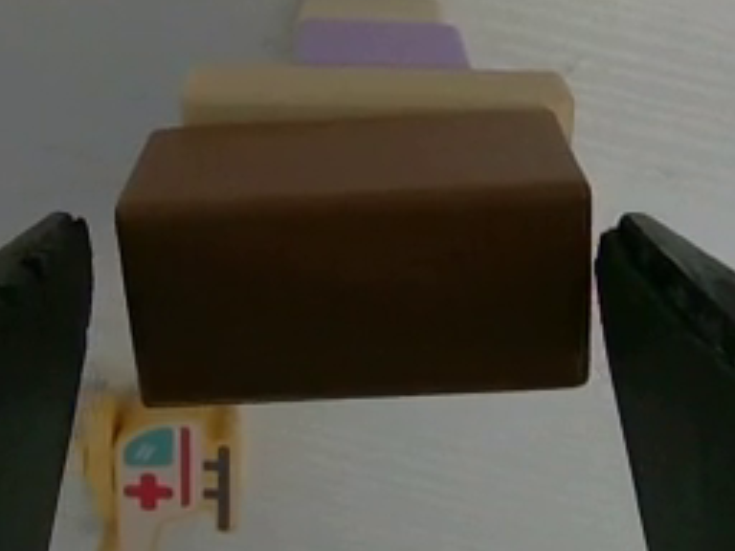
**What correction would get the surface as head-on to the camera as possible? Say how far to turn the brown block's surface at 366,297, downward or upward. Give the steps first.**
Normal (right, down, forward): (0.00, 0.44, -0.90)
Result: turn it 27° up

